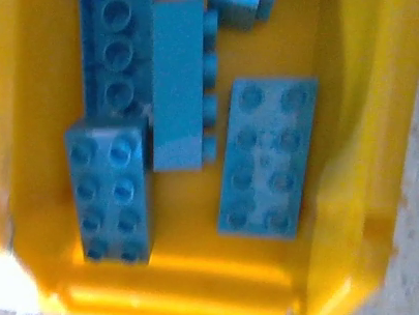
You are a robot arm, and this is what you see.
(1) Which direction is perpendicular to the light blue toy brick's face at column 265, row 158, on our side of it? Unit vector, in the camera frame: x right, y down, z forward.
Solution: [-0.08, -0.04, -1.00]
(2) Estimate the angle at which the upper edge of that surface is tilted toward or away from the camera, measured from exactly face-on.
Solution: away from the camera by 2°
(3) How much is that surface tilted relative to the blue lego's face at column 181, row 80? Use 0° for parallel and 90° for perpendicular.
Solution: 6°
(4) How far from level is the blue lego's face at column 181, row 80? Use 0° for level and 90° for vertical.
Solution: 4°
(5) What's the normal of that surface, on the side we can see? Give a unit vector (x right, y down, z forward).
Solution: [-0.01, 0.03, -1.00]
